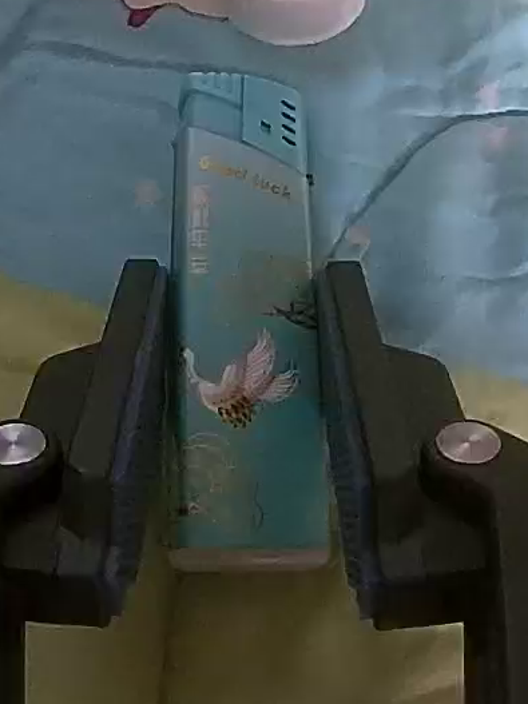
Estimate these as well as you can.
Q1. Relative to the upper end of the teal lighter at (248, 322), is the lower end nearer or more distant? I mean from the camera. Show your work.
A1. Ends: lower (255, 571); upper (241, 70)
Axis, upper to lower (right, down, forward): [0.03, 0.92, -0.38]
Result: nearer

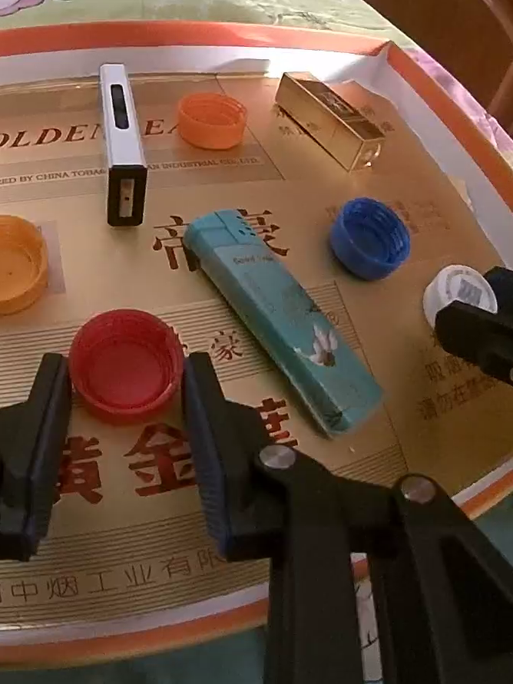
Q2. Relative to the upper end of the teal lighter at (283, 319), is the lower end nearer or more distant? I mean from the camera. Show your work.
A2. Ends: lower (361, 425); upper (200, 214)
Axis, upper to lower (right, down, forward): [0.59, 0.79, -0.16]
Result: nearer

